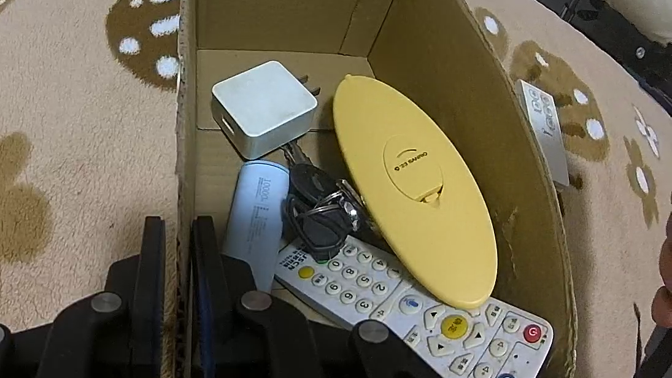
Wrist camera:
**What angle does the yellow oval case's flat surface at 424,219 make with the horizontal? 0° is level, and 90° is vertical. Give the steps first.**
Normal (right, down, forward): x=0.09, y=-0.46, z=-0.89
Up: x=0.28, y=-0.45, z=-0.85
Result: 11°

